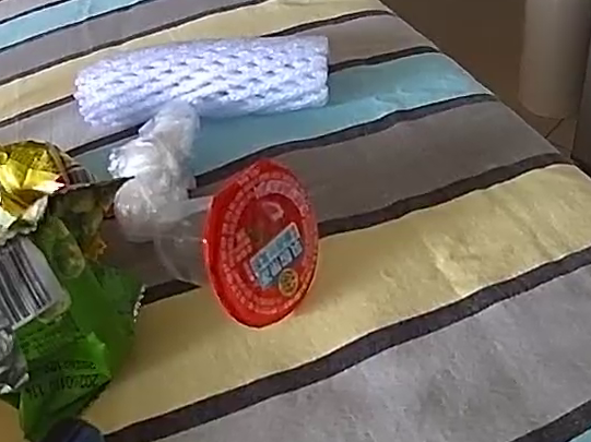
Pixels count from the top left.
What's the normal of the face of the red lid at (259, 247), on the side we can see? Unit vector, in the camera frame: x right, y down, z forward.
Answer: x=0.76, y=0.03, z=-0.65
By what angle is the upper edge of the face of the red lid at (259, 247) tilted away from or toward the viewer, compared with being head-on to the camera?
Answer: toward by 5°
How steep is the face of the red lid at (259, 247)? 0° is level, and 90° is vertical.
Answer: 72°
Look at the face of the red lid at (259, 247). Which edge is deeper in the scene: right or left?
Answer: right
